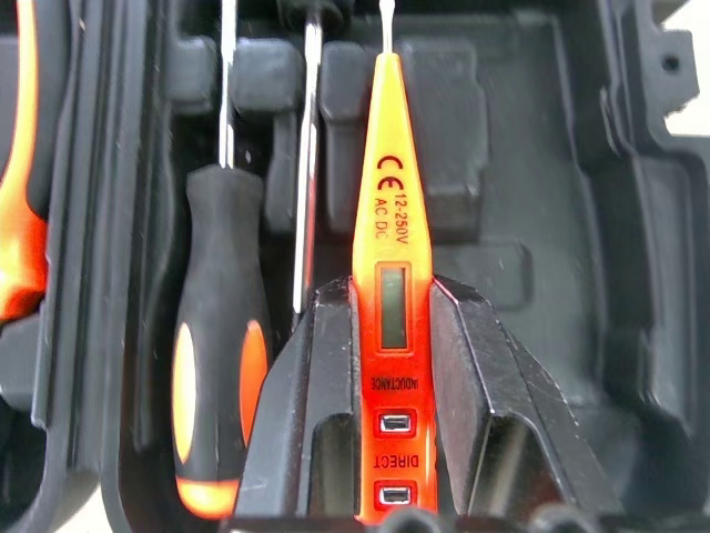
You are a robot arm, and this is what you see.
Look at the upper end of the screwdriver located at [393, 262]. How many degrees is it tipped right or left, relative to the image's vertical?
Left by 2 deg
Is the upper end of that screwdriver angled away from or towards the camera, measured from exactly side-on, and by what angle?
Away from the camera by 12 deg
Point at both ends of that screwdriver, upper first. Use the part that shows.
[384, 0] and [401, 523]
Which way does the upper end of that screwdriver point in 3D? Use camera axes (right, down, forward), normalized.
(-0.02, -0.99, 0.14)
